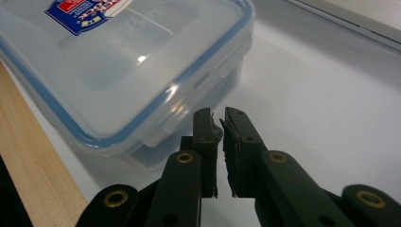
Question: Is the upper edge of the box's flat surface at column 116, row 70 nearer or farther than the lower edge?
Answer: Farther.

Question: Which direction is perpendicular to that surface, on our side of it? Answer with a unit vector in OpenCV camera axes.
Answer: x=-0.06, y=-0.39, z=-0.92

